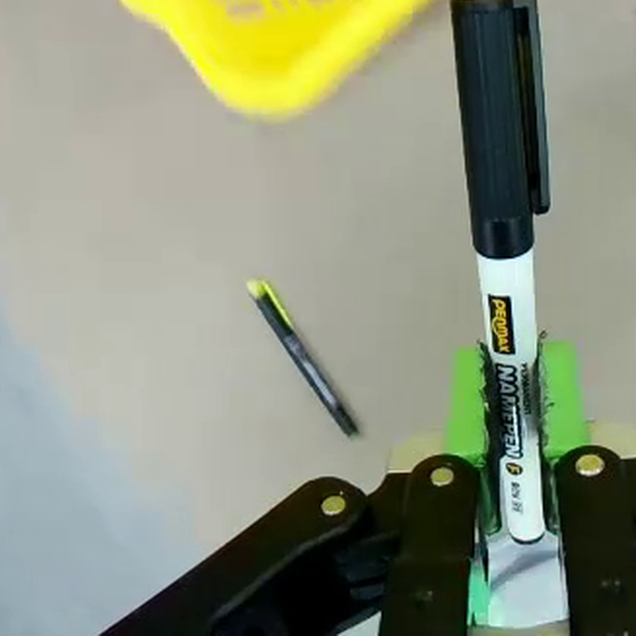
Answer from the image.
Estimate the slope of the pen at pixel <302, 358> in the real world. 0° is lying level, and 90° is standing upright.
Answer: 0 degrees.
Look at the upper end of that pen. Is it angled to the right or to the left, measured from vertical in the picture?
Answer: To the left.
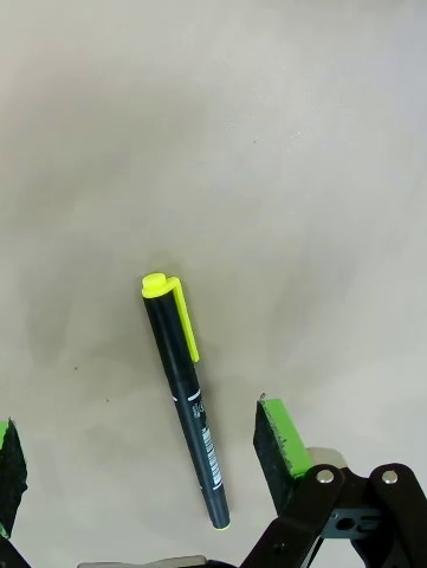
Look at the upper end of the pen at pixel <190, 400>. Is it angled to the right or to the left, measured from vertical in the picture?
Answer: To the left.
